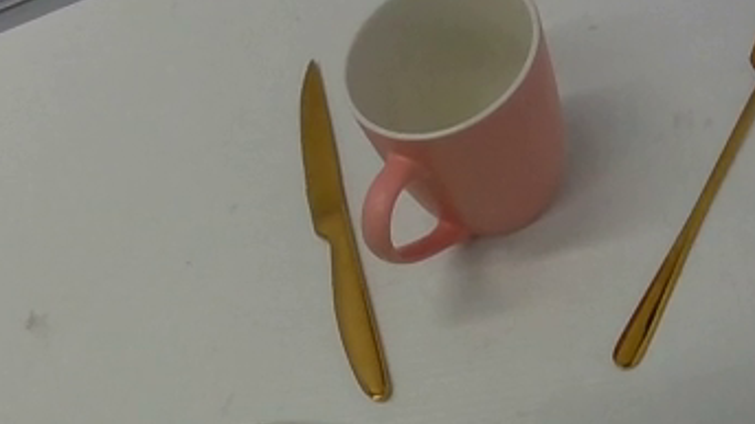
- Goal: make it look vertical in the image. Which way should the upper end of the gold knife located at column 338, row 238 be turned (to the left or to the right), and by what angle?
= turn it to the right by 12 deg
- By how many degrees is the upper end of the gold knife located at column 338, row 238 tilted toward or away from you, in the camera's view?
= away from me by 37 deg
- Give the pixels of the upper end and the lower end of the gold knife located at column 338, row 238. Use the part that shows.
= column 301, row 65 and column 373, row 402
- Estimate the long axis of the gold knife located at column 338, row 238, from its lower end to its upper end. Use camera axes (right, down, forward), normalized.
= [-0.20, -0.78, 0.59]
